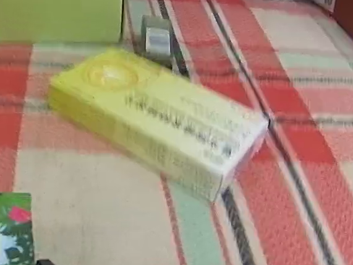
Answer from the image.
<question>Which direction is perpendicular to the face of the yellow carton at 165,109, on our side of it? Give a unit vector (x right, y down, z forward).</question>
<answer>x=0.19, y=-0.79, z=-0.58</answer>
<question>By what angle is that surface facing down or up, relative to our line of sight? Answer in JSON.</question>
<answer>{"direction": "up", "degrees": 56}</answer>
